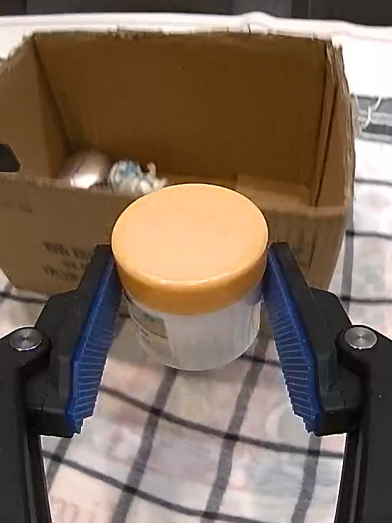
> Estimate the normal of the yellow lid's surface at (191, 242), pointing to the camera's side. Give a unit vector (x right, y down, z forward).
[-0.04, -0.62, -0.78]
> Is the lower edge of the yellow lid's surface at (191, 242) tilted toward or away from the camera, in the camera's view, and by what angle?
Toward the camera by 41°
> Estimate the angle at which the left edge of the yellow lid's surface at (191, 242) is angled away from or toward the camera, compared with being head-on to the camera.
Away from the camera by 3°
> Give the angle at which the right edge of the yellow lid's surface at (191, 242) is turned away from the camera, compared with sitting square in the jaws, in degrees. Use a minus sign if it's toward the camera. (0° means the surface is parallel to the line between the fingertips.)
-3
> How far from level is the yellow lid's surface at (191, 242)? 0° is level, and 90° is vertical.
7°
